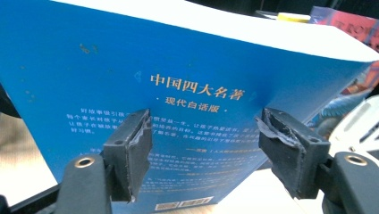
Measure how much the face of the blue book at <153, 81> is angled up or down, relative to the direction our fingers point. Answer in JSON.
{"direction": "down", "degrees": 24}
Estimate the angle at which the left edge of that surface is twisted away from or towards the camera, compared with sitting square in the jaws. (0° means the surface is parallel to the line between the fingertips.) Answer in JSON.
{"direction": "towards", "degrees": 3}
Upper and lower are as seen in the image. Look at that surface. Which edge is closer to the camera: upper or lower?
The upper edge.
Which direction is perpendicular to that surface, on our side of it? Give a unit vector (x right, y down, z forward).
[0.05, 0.67, -0.74]
